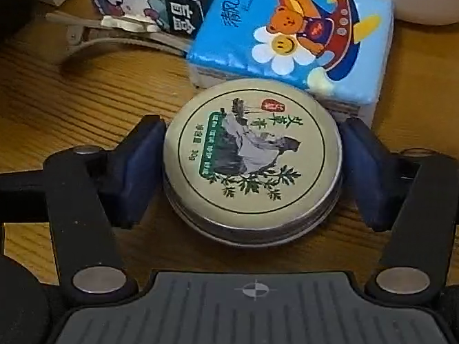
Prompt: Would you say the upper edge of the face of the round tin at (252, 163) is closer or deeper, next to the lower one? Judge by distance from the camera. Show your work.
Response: Normal (right, down, forward): (-0.05, -0.42, -0.91)
Result: deeper

